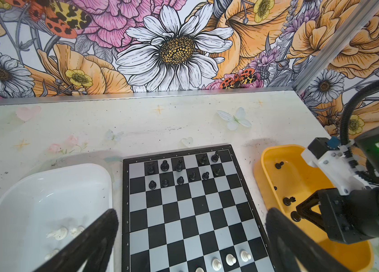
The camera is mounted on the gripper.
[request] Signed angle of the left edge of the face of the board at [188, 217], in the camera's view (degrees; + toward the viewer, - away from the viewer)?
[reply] 8
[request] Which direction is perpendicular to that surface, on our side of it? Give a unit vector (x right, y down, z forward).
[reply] [0.14, -0.55, -0.82]
